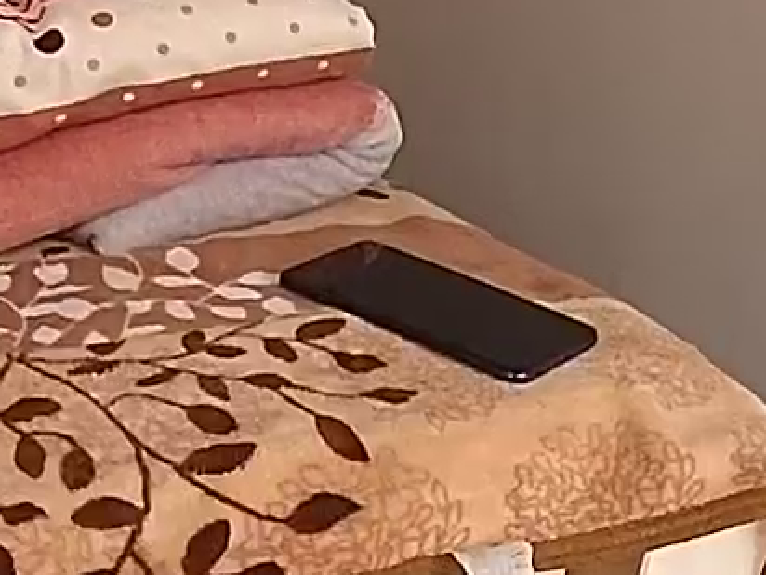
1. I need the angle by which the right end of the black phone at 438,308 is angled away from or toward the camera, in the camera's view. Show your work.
Ends: right 587,364; left 287,257
Axis, left to right (right, down, forward): x=0.83, y=0.30, z=-0.47
Result: toward by 26°
